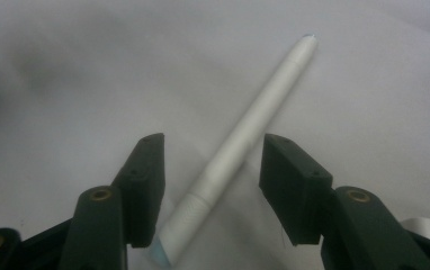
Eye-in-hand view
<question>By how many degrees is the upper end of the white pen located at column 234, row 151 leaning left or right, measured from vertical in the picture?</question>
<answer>Right by 34 degrees</answer>
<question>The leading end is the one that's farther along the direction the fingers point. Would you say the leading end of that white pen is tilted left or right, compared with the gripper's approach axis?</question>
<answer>Right</answer>
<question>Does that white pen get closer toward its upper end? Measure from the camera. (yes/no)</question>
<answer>No</answer>
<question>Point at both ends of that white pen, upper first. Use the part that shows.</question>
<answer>column 313, row 35 and column 158, row 262</answer>
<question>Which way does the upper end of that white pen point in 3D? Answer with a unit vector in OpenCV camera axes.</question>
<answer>(0.54, -0.71, 0.45)</answer>
